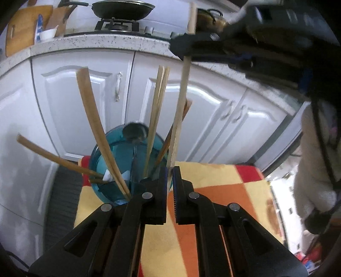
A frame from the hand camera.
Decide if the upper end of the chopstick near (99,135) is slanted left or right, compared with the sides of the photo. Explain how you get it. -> Ends: upper (82,68); lower (129,199)
Result: Left.
